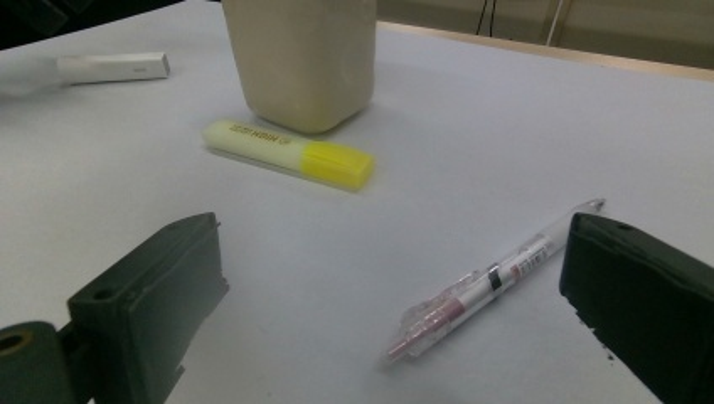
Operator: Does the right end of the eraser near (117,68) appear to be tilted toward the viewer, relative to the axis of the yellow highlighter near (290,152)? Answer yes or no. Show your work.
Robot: Ends: right (168,65); left (58,70)
Axis, left to right (right, down, forward): x=0.99, y=-0.09, z=0.11
Other ends: right (371,174); left (203,129)
Other axis, left to right: x=0.91, y=0.27, z=-0.32
Result: no
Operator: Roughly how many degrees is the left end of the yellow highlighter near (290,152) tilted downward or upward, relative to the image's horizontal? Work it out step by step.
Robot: Ends: left (203,129); right (371,174)
Result: up by 15°
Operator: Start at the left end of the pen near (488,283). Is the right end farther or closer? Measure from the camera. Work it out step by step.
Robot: Ends: right (604,200); left (383,357)
Axis, left to right (right, down, forward): x=0.83, y=-0.40, z=0.39
Result: farther
